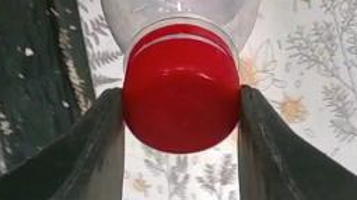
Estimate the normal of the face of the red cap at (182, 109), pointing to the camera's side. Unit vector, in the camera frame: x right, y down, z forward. x=0.04, y=0.59, z=-0.81
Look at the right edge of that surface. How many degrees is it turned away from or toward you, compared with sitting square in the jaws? Away by 4°.
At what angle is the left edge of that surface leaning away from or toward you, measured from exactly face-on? Toward by 4°.
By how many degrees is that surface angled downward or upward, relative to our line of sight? Down by 37°.
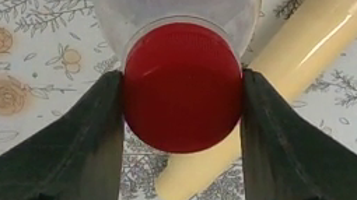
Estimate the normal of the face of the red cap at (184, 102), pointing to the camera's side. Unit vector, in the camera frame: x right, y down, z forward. x=0.06, y=0.53, z=-0.85
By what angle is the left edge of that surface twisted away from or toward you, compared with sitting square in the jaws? Toward by 5°.
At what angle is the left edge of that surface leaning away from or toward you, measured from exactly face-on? Toward by 4°.
